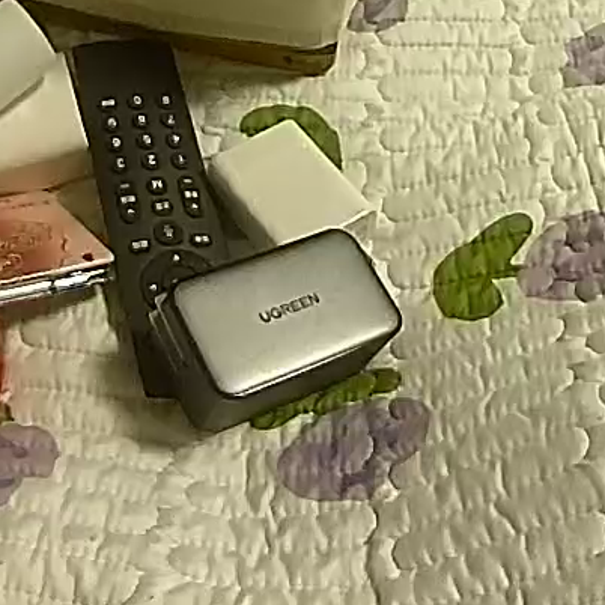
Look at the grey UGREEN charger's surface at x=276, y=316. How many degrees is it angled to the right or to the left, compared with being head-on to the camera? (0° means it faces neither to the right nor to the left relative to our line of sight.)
14 degrees to the right.

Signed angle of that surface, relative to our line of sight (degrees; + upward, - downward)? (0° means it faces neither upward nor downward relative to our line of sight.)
24

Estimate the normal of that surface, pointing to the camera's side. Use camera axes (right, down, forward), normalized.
x=0.24, y=-0.42, z=-0.88

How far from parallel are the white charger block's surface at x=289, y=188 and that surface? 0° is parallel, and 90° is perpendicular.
12 degrees.

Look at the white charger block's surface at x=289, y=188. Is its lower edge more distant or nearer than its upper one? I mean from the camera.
Nearer.

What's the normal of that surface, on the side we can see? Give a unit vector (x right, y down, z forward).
x=0.04, y=-0.48, z=-0.88

